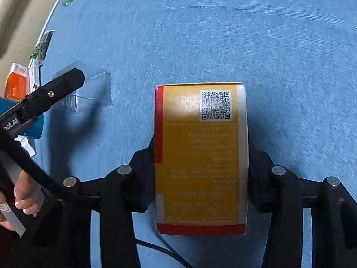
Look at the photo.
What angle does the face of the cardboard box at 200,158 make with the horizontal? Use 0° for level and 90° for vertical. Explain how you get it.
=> Normal (right, down, forward): x=-0.20, y=0.00, z=-0.98
Up: x=-0.49, y=-0.05, z=-0.87
Result: 18 deg.
